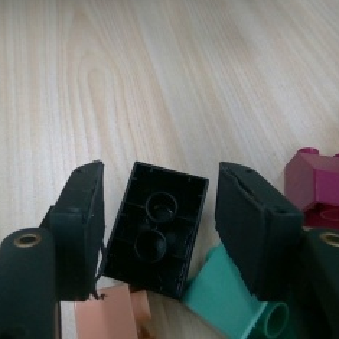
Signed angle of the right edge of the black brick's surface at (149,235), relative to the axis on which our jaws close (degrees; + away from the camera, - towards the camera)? -3
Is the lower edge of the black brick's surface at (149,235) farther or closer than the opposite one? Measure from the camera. closer
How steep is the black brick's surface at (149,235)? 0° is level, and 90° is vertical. 1°
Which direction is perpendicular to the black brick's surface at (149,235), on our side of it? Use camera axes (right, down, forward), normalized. [0.06, -0.40, -0.92]
